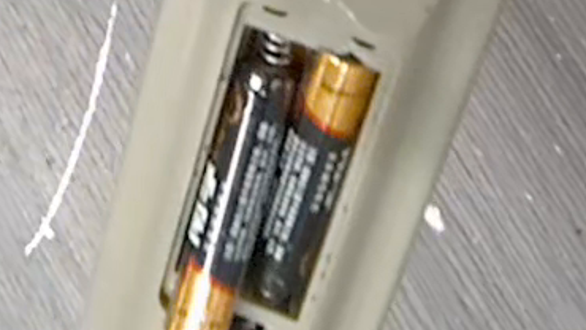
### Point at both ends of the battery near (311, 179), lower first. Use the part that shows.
(271, 311) and (348, 54)

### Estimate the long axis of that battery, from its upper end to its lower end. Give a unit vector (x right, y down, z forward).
[-0.26, 0.79, 0.56]

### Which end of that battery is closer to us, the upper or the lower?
Upper.

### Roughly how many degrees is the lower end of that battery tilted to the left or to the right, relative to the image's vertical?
17 deg left.

